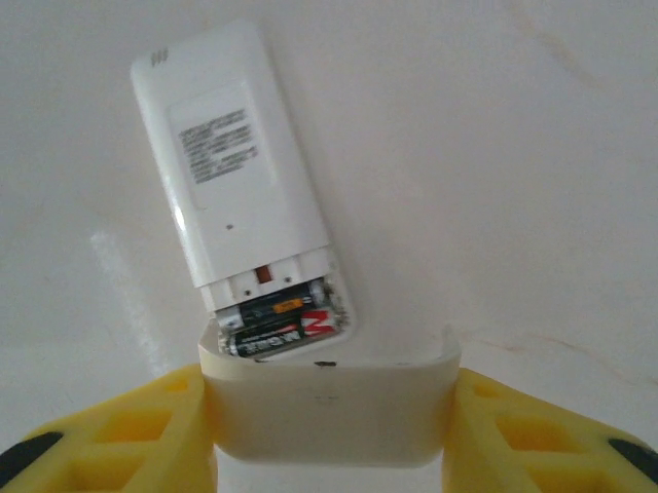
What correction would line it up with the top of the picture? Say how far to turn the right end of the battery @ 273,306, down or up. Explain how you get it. Ends: right 326,289; left 218,324
Result: turn it 18° down
